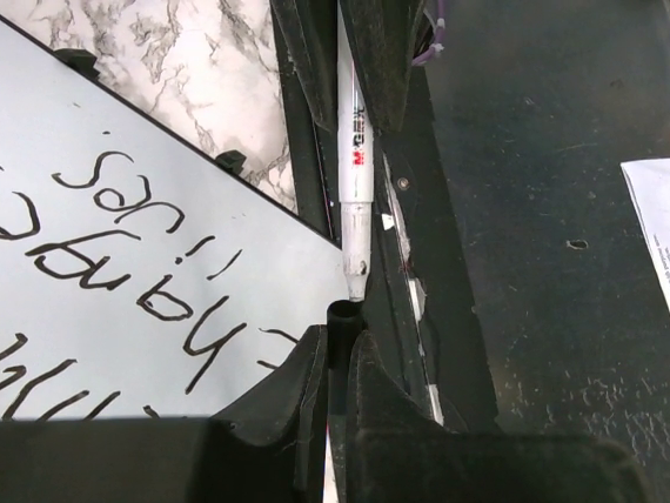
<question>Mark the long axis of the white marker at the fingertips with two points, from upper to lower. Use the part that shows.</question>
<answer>345,6 and 361,301</answer>
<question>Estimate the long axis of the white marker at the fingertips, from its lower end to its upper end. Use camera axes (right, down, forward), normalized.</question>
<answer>(-0.07, -0.97, -0.23)</answer>
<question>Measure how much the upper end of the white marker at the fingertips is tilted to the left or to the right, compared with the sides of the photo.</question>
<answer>To the left by 3 degrees</answer>
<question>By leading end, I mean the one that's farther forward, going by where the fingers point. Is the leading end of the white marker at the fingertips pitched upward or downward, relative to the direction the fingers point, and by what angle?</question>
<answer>Upward by 58 degrees</answer>
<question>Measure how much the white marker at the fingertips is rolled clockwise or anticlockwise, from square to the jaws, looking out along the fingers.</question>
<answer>Anticlockwise by 3 degrees</answer>
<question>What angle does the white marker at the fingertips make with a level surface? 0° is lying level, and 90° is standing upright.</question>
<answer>31 degrees</answer>
